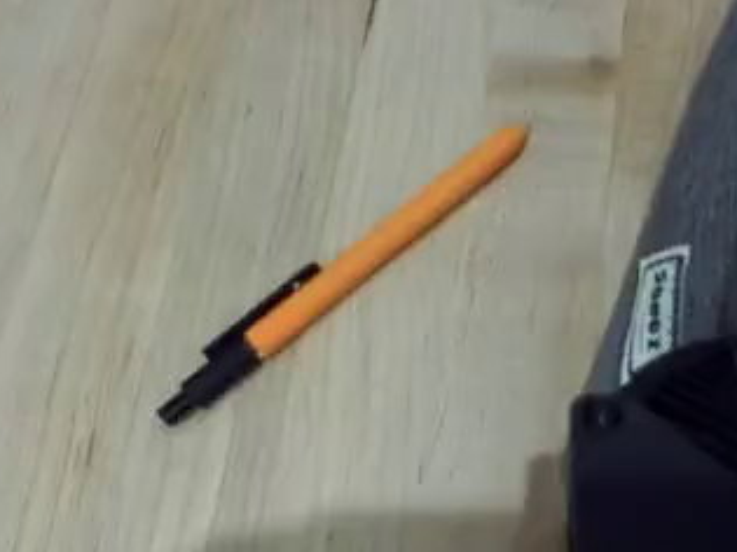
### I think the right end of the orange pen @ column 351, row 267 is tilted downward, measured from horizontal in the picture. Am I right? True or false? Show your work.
Ends: right column 528, row 130; left column 159, row 416
Result: False

